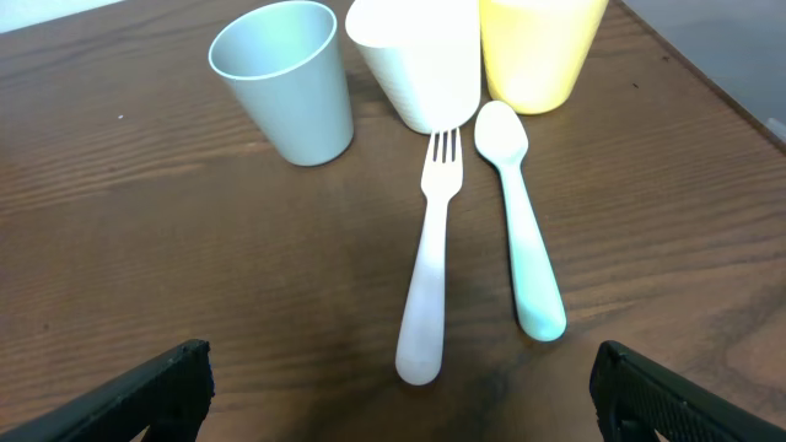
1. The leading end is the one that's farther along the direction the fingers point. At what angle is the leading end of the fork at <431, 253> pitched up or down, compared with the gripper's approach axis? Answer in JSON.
{"direction": "up", "degrees": 28}
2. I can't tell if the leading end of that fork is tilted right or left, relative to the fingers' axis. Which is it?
Right
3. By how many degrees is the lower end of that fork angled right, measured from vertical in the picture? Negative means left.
-7
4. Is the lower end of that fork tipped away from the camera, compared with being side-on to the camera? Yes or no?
No
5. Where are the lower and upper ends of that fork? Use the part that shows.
<415, 385> and <446, 127>
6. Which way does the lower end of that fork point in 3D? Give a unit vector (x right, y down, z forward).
(-0.16, 0.80, -0.58)
